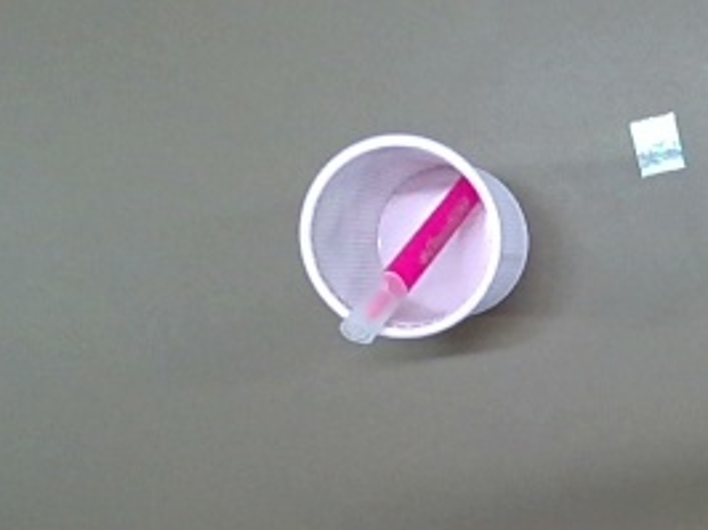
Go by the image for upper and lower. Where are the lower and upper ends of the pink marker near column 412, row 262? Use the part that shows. column 352, row 340 and column 471, row 185
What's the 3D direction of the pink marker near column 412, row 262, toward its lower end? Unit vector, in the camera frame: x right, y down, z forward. x=-0.51, y=0.65, z=-0.57
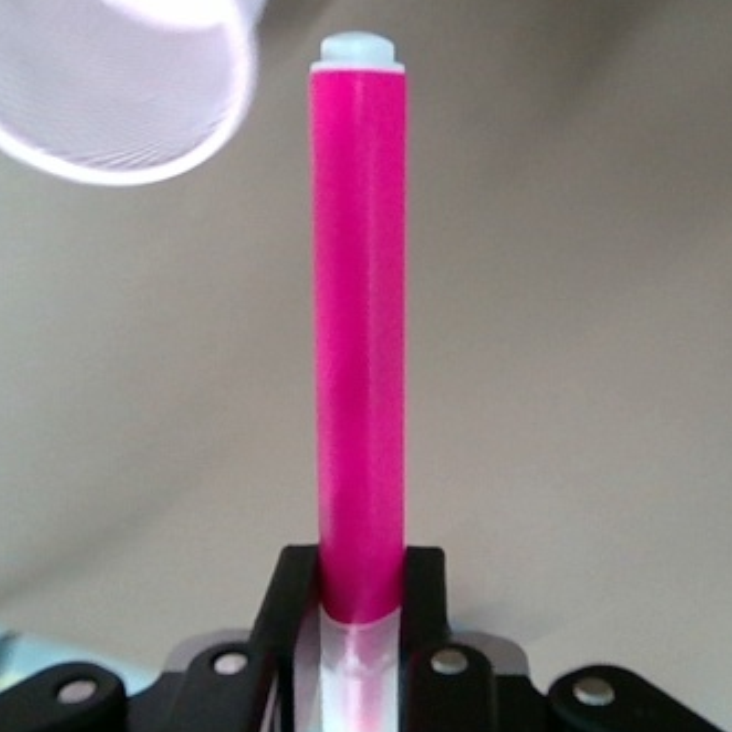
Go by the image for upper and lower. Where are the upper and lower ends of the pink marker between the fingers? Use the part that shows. column 360, row 34 and column 362, row 624
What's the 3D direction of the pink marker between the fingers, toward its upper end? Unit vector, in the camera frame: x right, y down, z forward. x=0.00, y=-0.93, z=-0.36
